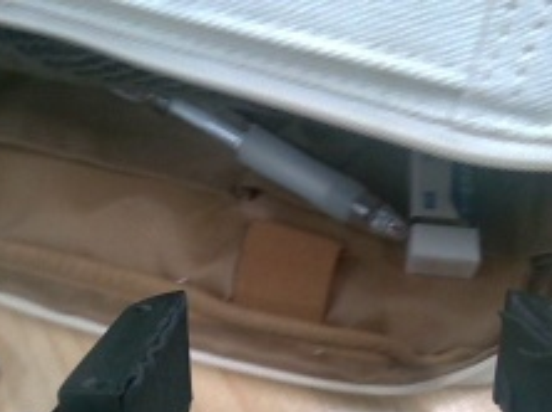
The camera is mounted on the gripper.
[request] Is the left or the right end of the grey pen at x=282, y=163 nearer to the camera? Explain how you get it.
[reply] Ends: right x=407, y=235; left x=148, y=87
Axis, left to right (right, down, forward): x=0.79, y=0.47, z=-0.40
Result: The right end
